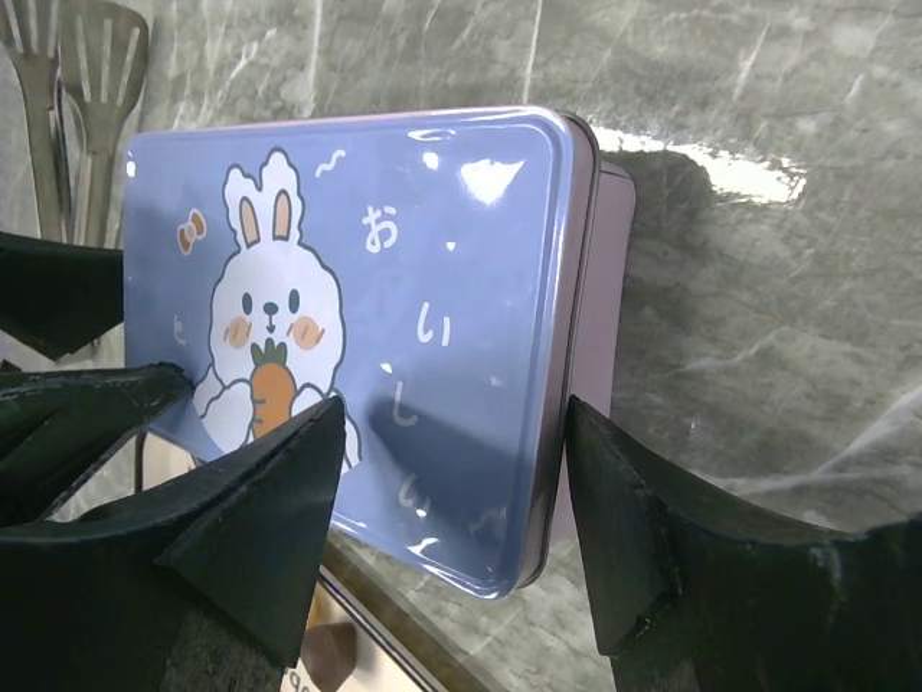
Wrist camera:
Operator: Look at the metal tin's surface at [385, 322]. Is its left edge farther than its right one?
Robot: yes
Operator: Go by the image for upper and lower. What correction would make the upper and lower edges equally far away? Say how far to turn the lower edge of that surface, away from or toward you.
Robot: turn it 7° toward me
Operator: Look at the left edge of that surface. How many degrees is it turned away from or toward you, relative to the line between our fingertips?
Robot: 34° away from me
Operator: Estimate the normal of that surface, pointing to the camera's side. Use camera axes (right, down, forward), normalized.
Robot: (-0.59, 0.12, -0.80)
